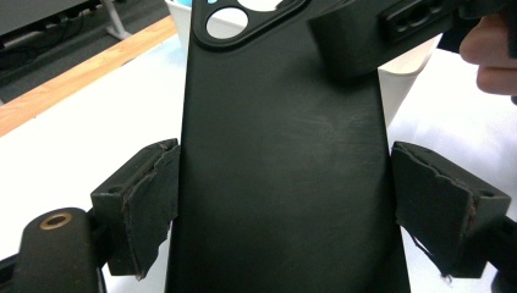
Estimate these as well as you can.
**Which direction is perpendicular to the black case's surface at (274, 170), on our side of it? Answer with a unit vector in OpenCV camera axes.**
[-0.02, -0.27, -0.96]

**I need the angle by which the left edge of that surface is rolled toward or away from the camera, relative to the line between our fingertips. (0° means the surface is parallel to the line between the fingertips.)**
away by 1°

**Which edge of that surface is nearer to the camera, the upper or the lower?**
lower

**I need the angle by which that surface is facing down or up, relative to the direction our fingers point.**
up by 33°

